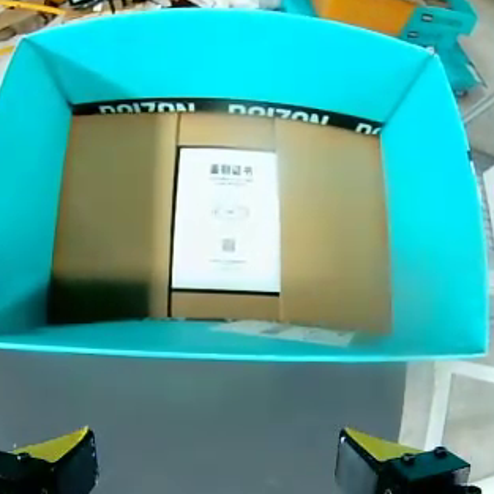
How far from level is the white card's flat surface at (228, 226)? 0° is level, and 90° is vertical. 1 deg
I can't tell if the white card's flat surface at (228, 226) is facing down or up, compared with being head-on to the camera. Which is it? up
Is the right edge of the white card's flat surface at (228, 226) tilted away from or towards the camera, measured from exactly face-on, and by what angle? 2 deg away from the camera
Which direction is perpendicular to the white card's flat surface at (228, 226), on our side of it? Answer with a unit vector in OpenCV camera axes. x=0.09, y=-0.20, z=-0.98
